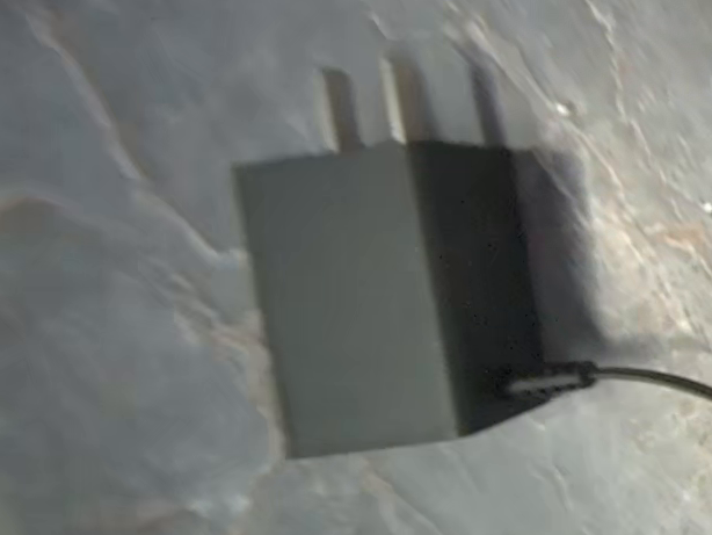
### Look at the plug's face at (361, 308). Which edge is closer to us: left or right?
The right edge

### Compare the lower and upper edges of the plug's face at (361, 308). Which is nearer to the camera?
The upper edge

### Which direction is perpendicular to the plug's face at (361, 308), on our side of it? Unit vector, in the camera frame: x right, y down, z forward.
[-0.65, 0.08, -0.76]

